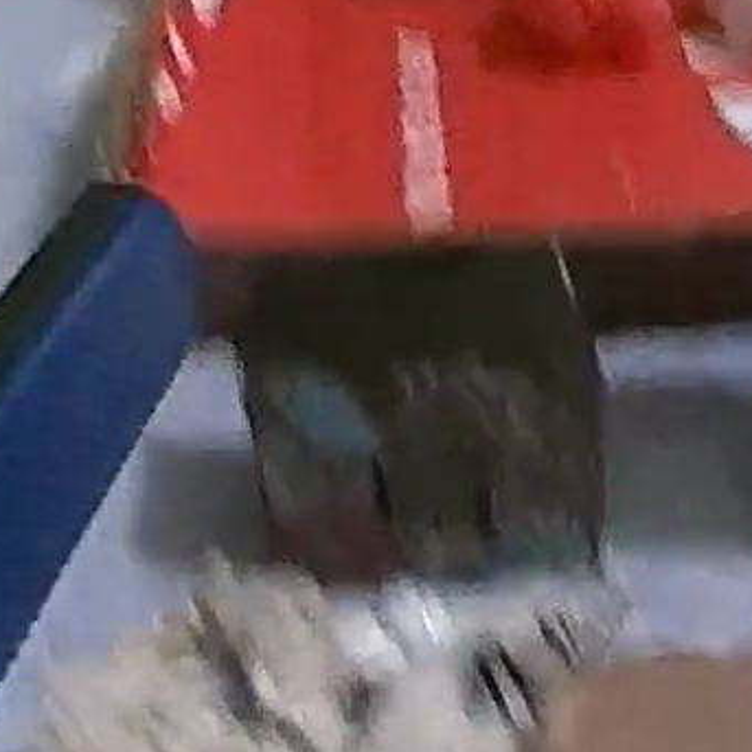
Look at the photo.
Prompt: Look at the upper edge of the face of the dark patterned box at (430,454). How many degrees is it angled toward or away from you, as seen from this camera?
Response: Toward by 41°

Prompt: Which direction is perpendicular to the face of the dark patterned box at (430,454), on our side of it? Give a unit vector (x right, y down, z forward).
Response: x=0.01, y=0.62, z=-0.79

